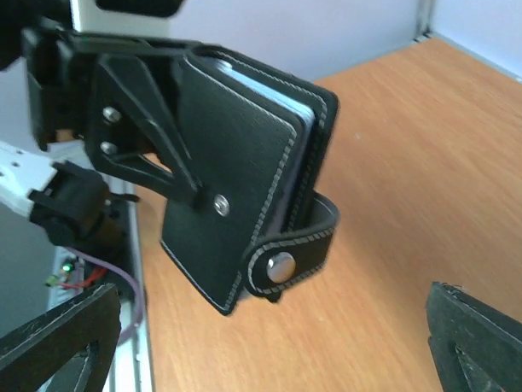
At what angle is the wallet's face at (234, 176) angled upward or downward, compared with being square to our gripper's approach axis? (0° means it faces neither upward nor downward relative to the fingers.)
11° up.
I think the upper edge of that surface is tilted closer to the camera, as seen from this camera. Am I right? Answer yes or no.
Yes.
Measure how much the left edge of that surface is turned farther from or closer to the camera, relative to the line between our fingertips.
39° farther.
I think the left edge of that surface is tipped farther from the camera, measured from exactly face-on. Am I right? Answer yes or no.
Yes.
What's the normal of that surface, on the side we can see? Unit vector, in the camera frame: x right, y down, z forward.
(-0.66, 0.23, -0.72)
